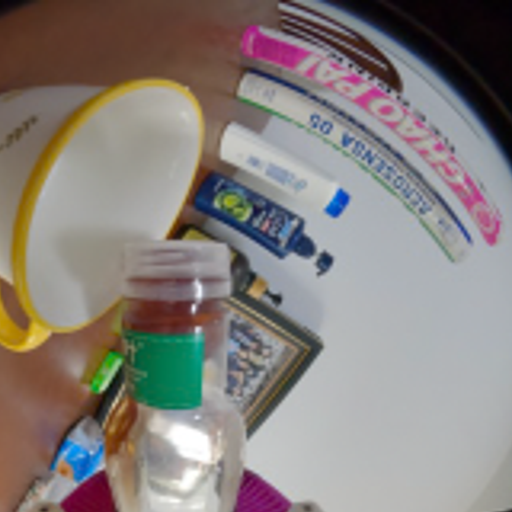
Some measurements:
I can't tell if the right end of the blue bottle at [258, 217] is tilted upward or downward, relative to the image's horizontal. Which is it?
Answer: Downward.
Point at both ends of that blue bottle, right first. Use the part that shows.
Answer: [313, 253] and [199, 187]
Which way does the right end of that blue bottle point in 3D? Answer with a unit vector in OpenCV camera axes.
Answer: [0.85, 0.52, 0.02]
